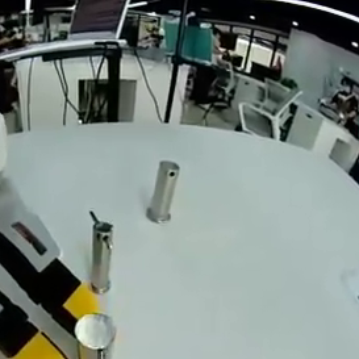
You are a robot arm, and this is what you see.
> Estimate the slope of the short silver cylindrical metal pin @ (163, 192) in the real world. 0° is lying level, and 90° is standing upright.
88 degrees
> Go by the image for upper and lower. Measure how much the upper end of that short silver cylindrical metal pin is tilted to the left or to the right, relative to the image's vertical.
Right by 12 degrees
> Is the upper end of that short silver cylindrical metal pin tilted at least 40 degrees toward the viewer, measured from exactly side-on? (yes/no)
No
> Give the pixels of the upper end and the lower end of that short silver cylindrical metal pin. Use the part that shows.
(170, 161) and (156, 222)
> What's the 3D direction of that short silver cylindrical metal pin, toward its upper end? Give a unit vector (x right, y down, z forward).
(0.23, -0.87, -0.42)
